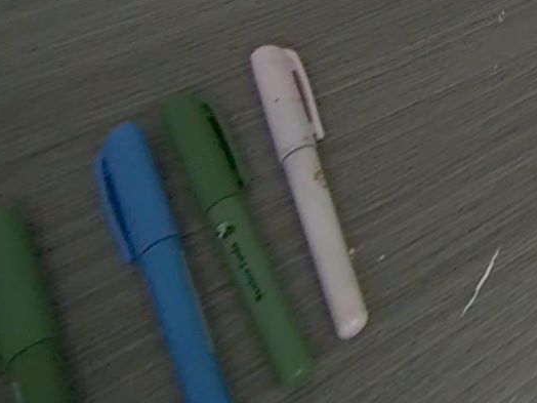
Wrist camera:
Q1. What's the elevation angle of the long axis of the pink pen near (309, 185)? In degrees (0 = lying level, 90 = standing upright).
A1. 1°.

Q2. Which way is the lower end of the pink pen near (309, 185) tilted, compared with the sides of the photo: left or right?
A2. Right.

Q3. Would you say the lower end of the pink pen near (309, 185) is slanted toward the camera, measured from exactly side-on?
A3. Yes.

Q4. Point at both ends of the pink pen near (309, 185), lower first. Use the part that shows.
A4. (352, 336) and (269, 44)

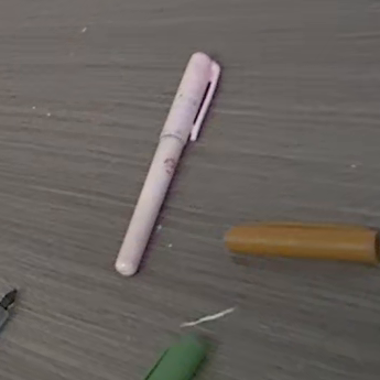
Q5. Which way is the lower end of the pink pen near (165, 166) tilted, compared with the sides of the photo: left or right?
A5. Left.

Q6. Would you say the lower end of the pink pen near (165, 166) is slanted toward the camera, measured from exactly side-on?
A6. Yes.

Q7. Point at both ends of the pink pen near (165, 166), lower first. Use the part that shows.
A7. (121, 274) and (210, 54)

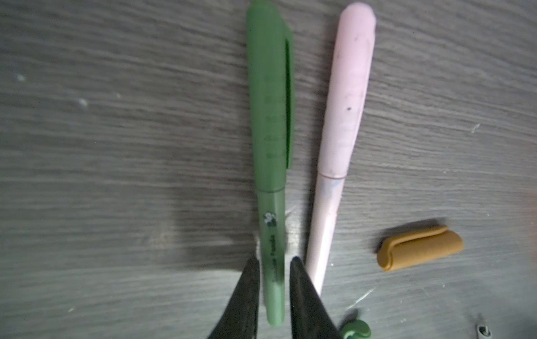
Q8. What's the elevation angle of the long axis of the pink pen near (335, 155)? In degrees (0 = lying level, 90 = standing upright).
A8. 2°.

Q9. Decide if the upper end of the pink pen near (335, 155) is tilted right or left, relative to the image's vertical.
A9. Right.

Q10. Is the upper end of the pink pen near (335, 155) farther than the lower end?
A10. No.

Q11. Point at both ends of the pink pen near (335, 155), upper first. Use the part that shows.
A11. (360, 2) and (312, 292)

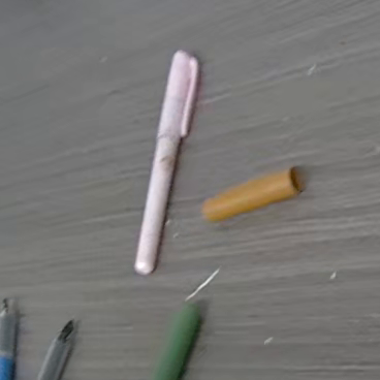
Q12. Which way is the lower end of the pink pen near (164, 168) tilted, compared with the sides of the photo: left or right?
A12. Left.

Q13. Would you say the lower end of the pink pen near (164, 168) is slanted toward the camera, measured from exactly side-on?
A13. Yes.

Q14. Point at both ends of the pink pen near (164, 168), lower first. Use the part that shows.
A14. (141, 275) and (189, 52)

